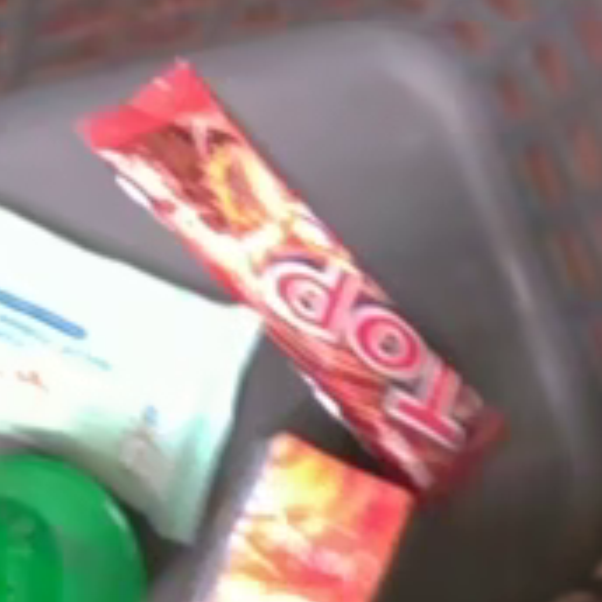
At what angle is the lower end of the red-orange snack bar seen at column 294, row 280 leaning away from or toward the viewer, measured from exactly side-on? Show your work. Ends: lower column 463, row 466; upper column 121, row 89
Axis, upper to lower (right, down, forward): (0.67, 0.74, 0.01)
Result: 0°
